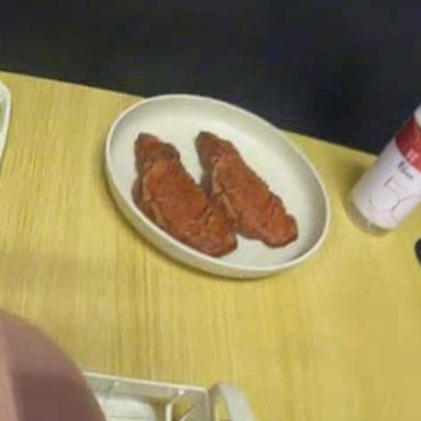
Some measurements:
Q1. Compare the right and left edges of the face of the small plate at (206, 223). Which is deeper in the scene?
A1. The right edge.

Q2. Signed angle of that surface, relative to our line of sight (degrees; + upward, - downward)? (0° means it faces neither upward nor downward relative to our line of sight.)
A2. 38

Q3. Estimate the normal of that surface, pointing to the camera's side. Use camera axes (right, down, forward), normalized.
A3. (0.39, -0.59, -0.71)

